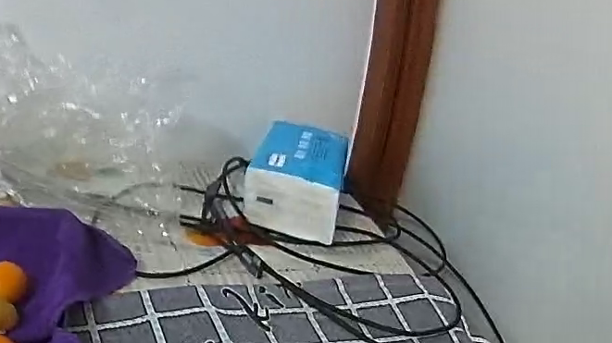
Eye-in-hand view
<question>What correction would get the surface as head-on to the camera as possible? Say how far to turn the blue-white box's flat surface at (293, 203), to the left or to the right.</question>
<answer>turn it right by 10°</answer>
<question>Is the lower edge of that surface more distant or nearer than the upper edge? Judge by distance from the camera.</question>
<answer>more distant</answer>
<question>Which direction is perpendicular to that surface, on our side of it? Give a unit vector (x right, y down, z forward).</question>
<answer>[-0.13, 0.32, -0.94]</answer>
